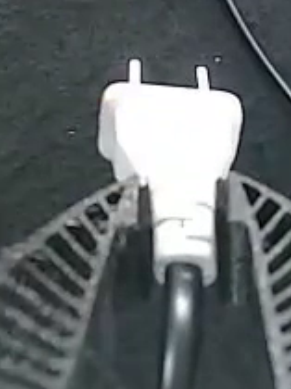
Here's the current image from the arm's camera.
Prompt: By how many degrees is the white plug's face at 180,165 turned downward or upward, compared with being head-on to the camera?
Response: up by 32 degrees

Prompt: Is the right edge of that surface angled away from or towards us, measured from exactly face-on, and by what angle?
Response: away by 2 degrees

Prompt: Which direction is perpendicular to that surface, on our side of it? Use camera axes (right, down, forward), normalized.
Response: x=0.00, y=-0.51, z=-0.86

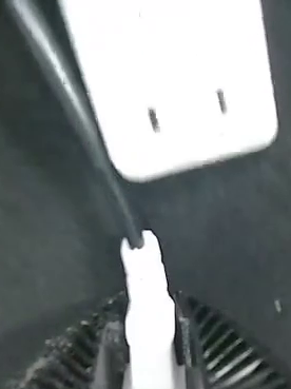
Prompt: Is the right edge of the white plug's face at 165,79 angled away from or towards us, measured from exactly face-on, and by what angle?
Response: away by 6 degrees

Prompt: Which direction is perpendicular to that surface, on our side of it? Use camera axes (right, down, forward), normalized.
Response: x=0.07, y=0.34, z=-0.94

